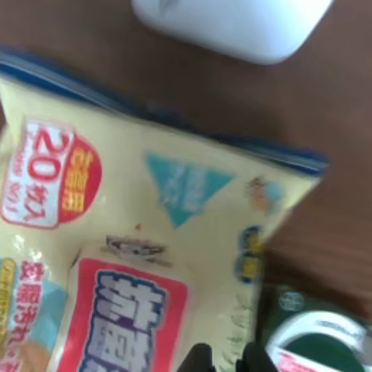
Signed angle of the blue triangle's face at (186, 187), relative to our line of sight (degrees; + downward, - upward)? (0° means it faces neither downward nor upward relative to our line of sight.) -5
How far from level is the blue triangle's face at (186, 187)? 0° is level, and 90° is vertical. 11 deg
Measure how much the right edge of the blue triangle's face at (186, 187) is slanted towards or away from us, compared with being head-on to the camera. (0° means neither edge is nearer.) Away by 12 deg
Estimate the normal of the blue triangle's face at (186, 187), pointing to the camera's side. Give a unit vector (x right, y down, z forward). (0.20, -0.09, -0.97)
